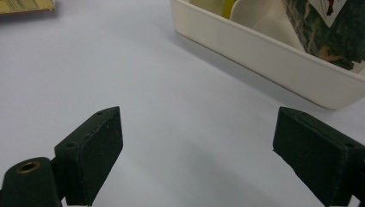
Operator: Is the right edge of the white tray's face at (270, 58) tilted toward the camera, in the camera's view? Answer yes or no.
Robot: Yes
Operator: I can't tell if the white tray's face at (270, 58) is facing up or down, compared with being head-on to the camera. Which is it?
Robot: Down
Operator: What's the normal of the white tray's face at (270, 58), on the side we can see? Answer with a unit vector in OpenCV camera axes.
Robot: x=-0.62, y=0.71, z=-0.34
